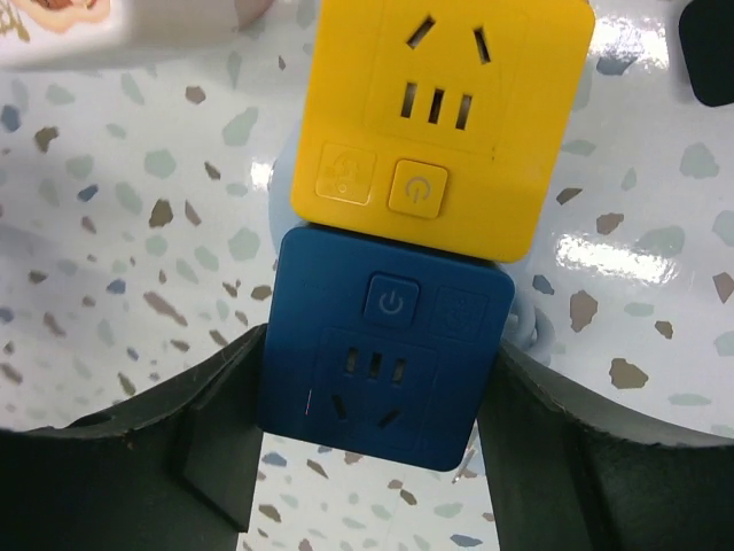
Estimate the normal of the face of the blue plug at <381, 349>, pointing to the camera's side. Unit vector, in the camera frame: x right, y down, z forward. [-0.08, 0.22, -0.97]
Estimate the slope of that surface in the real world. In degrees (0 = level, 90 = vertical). 16°.
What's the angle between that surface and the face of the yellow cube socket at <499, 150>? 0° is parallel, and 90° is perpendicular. 1°.
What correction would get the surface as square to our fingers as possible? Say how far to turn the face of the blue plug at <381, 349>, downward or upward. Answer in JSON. {"turn": "down", "degrees": 36}
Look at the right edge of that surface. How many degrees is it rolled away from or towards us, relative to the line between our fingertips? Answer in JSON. {"direction": "towards", "degrees": 4}
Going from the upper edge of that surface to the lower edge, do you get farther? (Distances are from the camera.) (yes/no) Yes.
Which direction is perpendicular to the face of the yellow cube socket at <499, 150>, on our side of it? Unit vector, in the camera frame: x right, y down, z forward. [-0.06, 0.22, -0.97]
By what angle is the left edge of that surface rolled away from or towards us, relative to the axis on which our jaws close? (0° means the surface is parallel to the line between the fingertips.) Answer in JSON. {"direction": "away", "degrees": 2}
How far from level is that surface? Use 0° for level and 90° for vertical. 17°.
